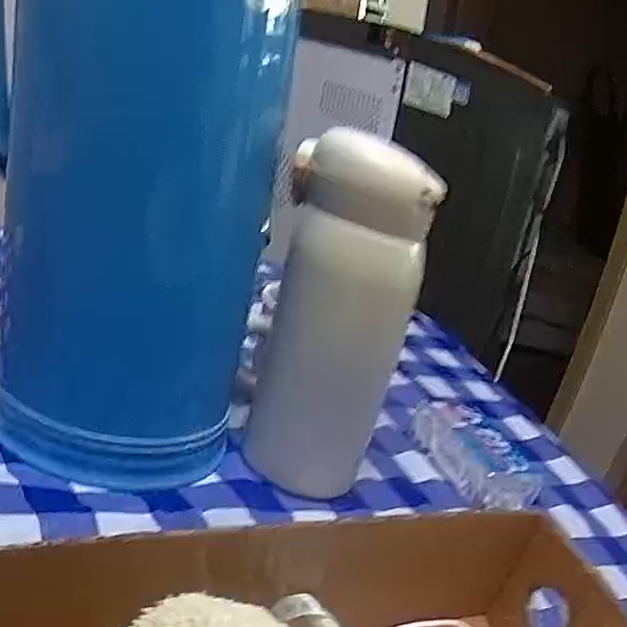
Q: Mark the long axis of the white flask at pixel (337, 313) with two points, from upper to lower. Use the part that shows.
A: (374, 133) and (287, 493)
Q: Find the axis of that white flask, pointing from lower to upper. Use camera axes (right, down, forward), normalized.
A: [0.25, -0.92, -0.30]
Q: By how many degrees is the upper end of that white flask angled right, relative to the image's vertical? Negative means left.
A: 13
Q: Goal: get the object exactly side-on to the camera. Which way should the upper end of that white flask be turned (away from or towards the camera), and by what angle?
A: Turn it away from the camera by 18 degrees.
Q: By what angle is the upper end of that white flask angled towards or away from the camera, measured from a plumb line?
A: Away from the camera by 1 degree.
